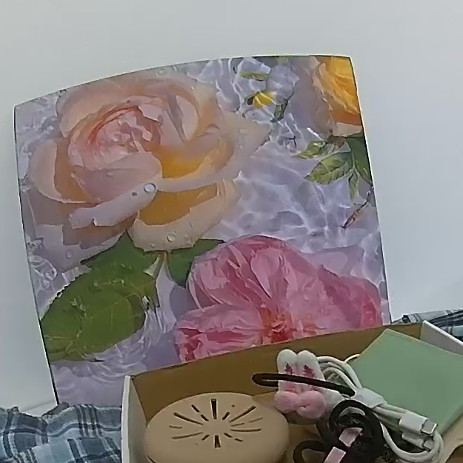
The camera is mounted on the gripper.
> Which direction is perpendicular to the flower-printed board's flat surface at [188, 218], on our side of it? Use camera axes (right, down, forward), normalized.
x=0.10, y=-0.16, z=-0.98
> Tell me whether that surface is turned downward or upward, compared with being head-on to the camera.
up
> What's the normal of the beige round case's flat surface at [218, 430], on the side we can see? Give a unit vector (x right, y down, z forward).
x=-0.06, y=-0.99, z=-0.14
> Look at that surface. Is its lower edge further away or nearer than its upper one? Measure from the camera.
nearer
